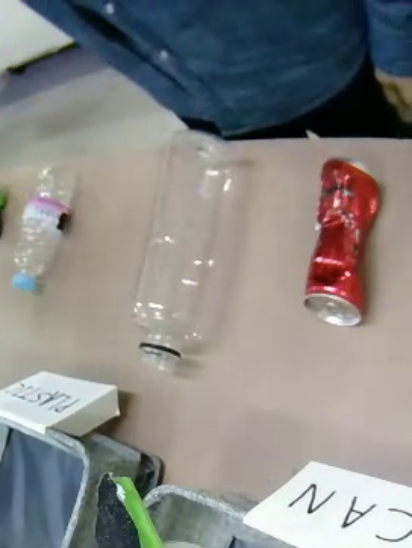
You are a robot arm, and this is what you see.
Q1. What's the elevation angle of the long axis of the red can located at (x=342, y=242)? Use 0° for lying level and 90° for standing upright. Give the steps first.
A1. Ends: upper (x=350, y=160); lower (x=329, y=323)
Axis, lower to upper (right, down, forward): (0.25, -0.90, 0.34)
Up: (-0.51, -0.38, -0.77)
Result: 3°.

